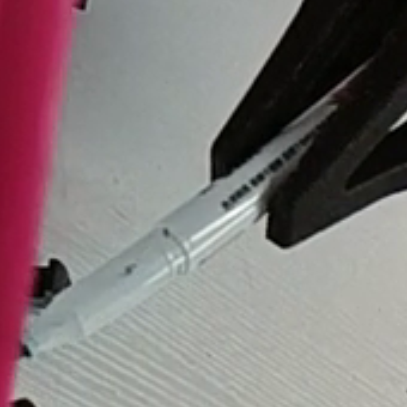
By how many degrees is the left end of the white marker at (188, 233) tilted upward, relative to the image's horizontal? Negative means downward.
-38

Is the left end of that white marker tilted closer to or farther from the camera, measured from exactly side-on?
Closer.

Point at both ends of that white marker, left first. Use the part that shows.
(25, 353) and (344, 104)

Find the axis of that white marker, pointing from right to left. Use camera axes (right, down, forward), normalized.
[-0.70, 0.54, -0.47]

